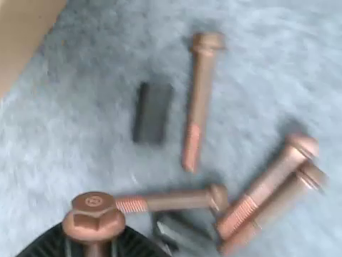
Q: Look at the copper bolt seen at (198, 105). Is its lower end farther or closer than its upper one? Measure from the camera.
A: Farther
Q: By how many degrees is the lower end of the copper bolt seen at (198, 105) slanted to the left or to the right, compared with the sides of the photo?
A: To the left by 9 deg
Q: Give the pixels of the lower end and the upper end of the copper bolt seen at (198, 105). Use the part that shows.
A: (188, 171) and (210, 32)
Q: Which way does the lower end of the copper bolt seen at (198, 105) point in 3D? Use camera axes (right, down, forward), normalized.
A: x=-0.11, y=0.96, z=0.24
